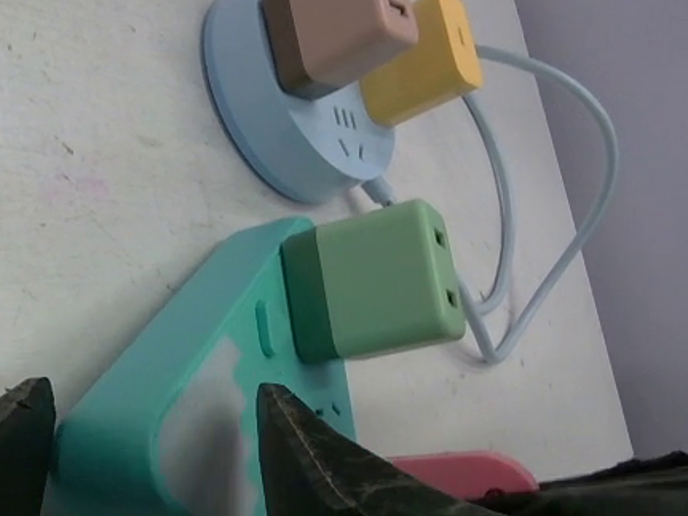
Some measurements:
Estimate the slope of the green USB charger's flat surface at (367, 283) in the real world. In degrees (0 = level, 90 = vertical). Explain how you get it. Normal (right, down, forward): x=-0.32, y=-0.16, z=-0.93
Up: x=0.83, y=-0.27, z=-0.50
Result: 76°.
